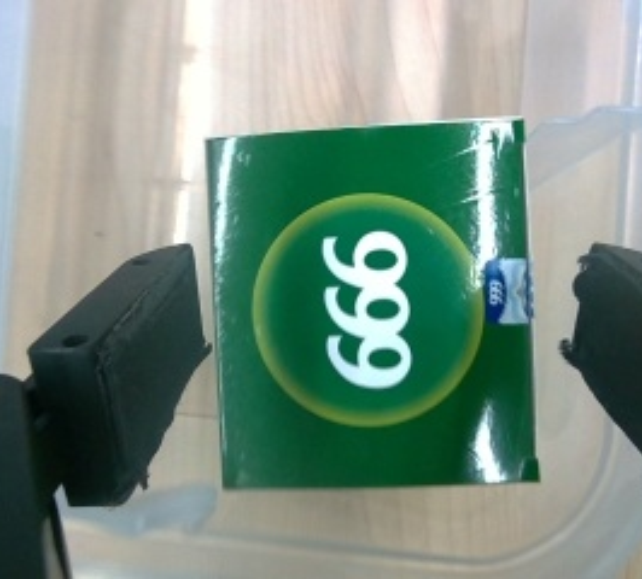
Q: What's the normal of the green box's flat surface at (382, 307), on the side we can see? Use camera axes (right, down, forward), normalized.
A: (-0.13, 0.01, -0.99)
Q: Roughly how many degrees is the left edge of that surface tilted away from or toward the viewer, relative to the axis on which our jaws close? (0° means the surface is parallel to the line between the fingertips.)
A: Away by 4°.
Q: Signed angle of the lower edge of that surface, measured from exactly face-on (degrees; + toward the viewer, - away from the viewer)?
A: -2
